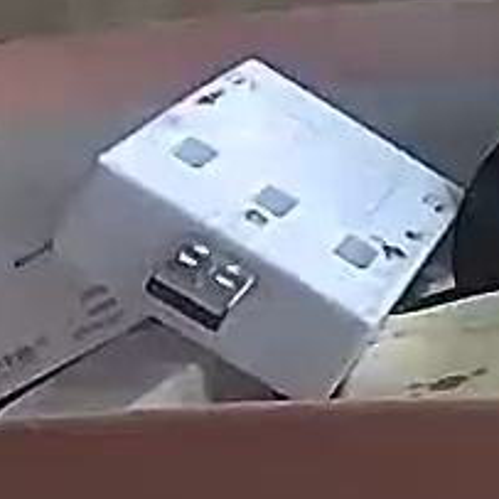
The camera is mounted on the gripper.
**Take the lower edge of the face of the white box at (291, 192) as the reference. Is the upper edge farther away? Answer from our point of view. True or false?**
true

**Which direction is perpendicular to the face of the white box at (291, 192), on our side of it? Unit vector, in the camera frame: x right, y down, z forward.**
x=0.48, y=-0.76, z=-0.44

